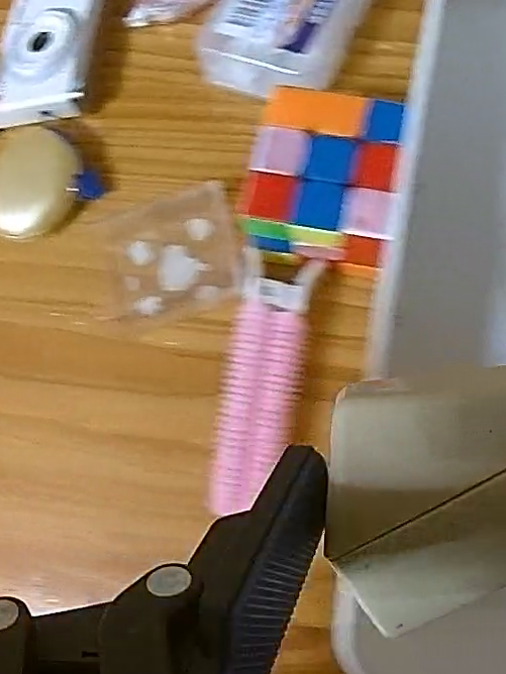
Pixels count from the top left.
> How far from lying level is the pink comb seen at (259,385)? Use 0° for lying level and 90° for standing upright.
3 degrees
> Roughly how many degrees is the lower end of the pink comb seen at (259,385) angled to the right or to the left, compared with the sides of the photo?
10 degrees left
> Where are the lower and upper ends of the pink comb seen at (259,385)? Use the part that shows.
(238,518) and (287,253)
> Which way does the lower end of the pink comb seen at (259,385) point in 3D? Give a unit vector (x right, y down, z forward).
[-0.21, 0.98, -0.07]
